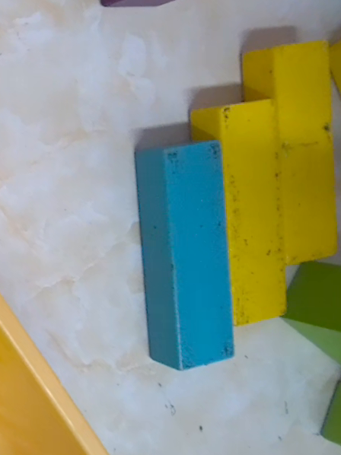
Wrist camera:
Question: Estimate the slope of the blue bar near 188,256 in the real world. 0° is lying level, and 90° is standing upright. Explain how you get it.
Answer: Ends: lower 198,371; upper 178,145
Axis, upper to lower (right, down, forward): (0.07, 0.98, 0.18)
Up: (0.75, 0.08, -0.66)
Result: 1°

